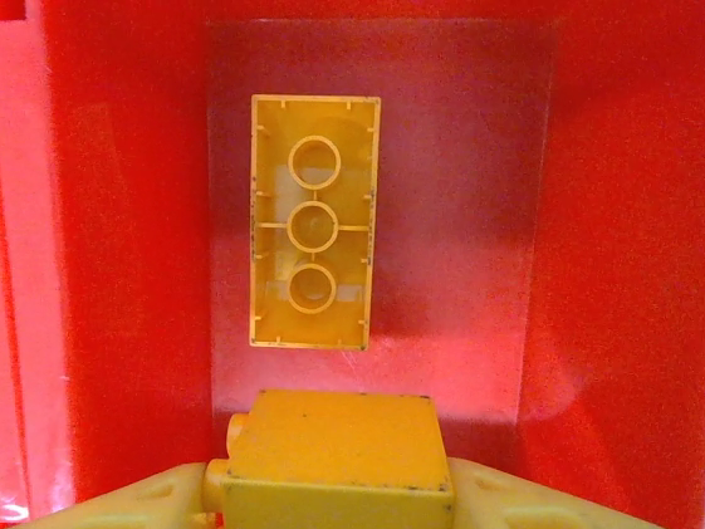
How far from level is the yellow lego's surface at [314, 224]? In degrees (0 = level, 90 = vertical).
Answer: 2°
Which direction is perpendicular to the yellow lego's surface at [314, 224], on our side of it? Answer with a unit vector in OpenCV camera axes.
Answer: [0.00, 0.09, -1.00]
